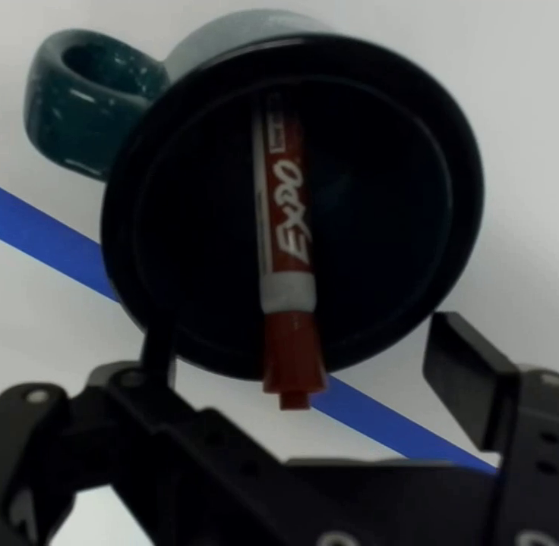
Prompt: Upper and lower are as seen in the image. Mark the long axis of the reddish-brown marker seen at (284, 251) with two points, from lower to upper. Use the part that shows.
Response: (296, 408) and (272, 91)

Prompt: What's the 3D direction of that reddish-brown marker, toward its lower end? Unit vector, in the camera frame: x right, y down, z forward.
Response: [0.07, 0.97, -0.23]

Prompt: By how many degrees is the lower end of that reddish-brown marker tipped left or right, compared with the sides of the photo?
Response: Right by 4°.

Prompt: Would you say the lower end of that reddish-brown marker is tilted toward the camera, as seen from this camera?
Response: Yes.

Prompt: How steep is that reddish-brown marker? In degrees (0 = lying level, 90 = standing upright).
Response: 45°.

